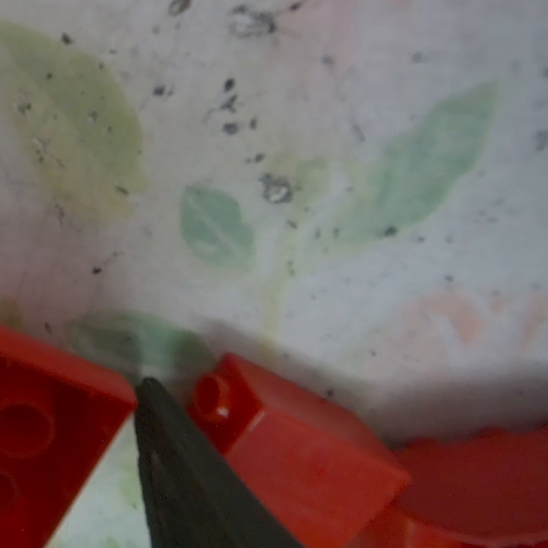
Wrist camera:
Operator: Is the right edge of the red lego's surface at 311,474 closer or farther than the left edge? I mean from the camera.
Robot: farther
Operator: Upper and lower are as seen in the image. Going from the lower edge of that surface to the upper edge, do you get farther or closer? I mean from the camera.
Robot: closer
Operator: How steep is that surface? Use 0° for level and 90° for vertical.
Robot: 3 deg
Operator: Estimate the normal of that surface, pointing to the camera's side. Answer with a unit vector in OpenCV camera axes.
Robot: (0.45, 0.43, -0.78)
